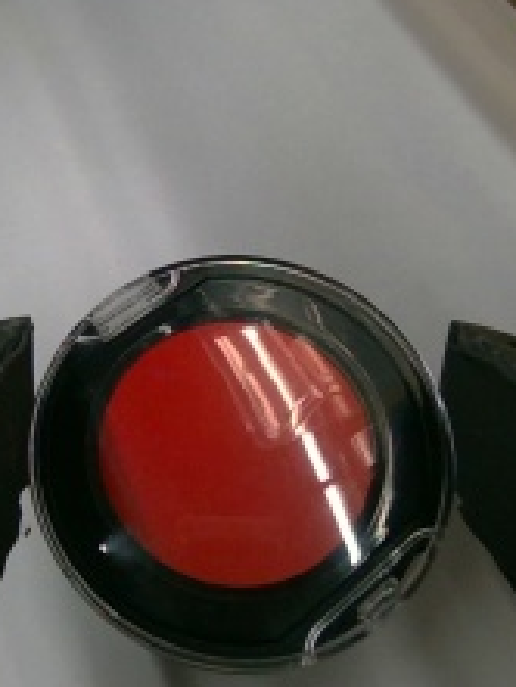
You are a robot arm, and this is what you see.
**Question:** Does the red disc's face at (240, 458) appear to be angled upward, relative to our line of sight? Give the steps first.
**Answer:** Normal (right, down, forward): (0.08, -0.42, -0.90)
Result: yes

